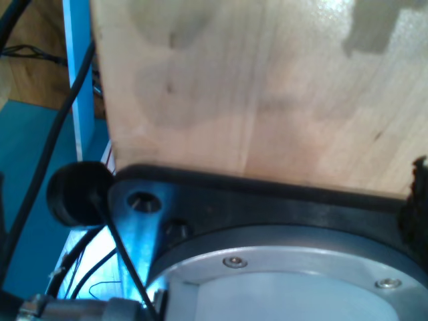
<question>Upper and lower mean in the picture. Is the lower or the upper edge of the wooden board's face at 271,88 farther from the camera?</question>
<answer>lower</answer>
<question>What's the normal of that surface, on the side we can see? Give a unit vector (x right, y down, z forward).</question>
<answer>[-0.09, 0.72, -0.68]</answer>
